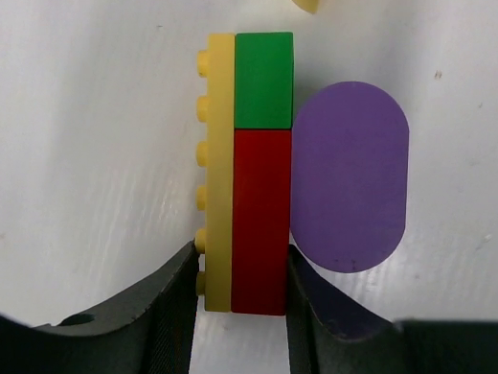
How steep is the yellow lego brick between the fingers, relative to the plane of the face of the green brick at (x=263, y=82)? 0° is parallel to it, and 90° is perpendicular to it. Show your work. Ends: upper (x=221, y=33); lower (x=214, y=311)
Axis, lower to upper (right, down, forward): [0.03, -1.00, -0.02]
Other normal: [-0.12, 0.01, -0.99]
Result: 0°
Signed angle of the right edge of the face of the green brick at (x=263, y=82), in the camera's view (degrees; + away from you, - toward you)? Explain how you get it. Normal (right, down, forward): [-0.12, 0.01, -0.99]
Result: -5
